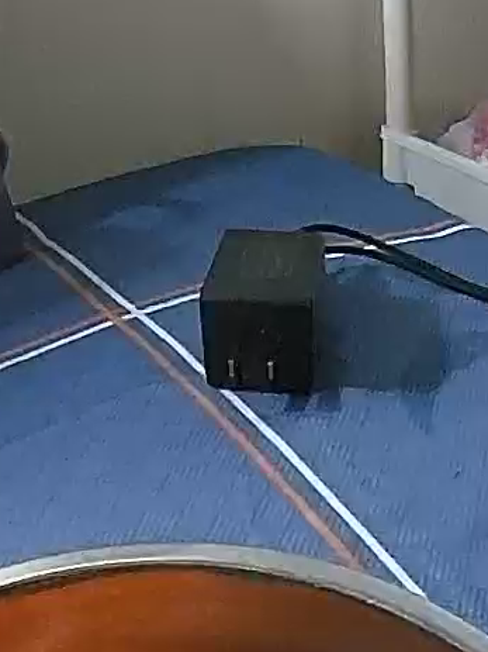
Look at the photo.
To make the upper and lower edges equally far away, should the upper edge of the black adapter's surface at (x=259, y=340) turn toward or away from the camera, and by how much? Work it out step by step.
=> Normal (right, down, forward): [-0.09, 0.43, -0.90]
Result: Turn it away from the camera by 27 degrees.
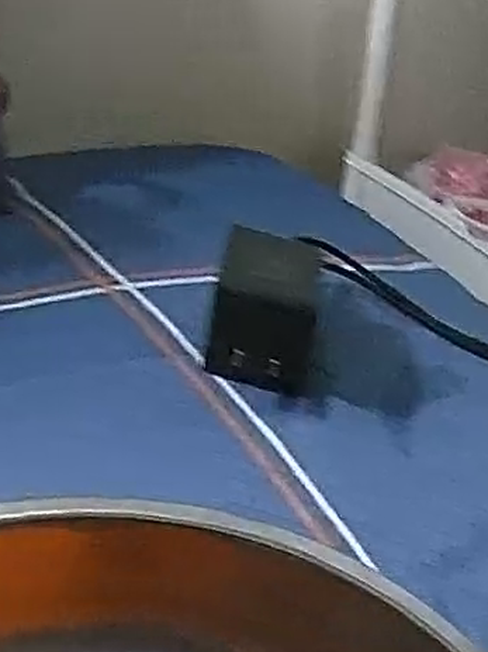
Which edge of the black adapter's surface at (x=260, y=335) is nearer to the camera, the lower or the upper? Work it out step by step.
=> Normal (right, down, forward): [-0.07, 0.38, -0.92]
Result: Upper.
